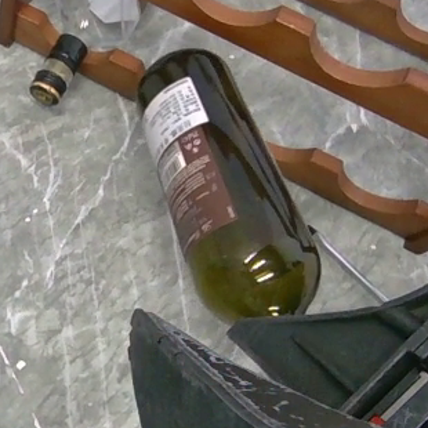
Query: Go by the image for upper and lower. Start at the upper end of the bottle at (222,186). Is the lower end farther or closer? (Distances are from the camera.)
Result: Closer
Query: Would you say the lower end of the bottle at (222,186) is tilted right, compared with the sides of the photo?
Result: Yes
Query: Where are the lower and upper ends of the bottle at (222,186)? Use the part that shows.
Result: (278,320) and (167,54)
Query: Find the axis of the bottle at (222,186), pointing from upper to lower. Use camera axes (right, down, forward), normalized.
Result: (0.31, 0.81, -0.51)
